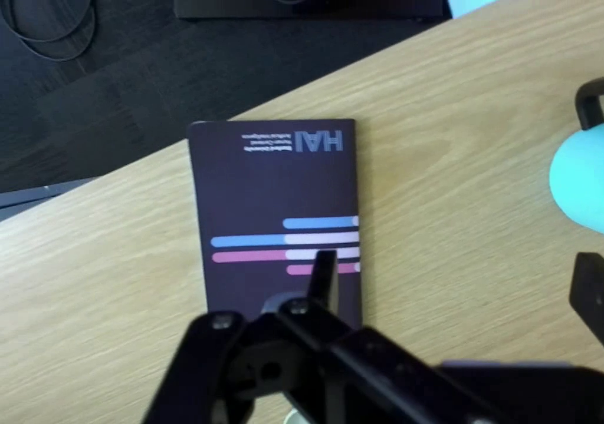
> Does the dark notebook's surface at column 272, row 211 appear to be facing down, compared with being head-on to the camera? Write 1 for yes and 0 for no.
1
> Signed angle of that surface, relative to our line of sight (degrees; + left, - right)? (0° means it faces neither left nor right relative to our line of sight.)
9
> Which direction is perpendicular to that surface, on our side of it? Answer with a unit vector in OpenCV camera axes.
(-0.09, 0.21, -0.97)
